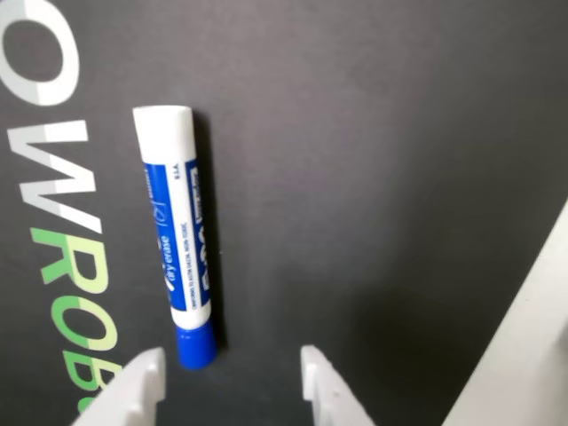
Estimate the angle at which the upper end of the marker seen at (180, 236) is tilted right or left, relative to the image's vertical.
8 deg left

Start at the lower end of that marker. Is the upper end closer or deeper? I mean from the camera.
closer

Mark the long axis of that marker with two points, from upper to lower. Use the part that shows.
(162, 105) and (198, 368)

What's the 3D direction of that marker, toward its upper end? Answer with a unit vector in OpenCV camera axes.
x=0.03, y=-0.91, z=-0.42

